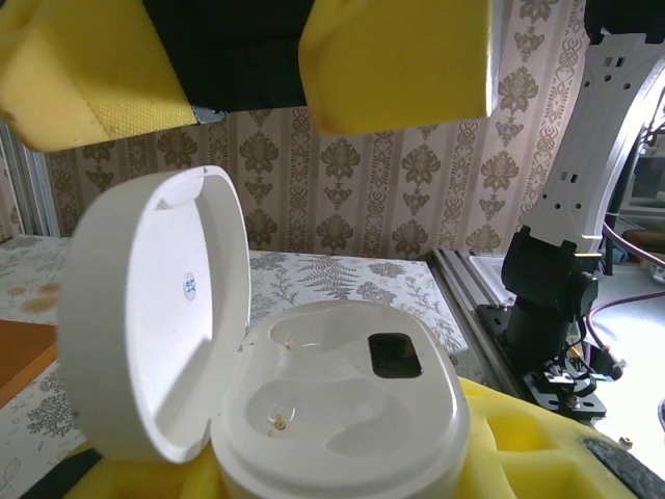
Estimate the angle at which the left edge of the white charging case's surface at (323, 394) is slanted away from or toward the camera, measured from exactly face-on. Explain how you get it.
Normal (right, down, forward): (-0.06, -0.94, -0.33)
Result: away by 6 degrees

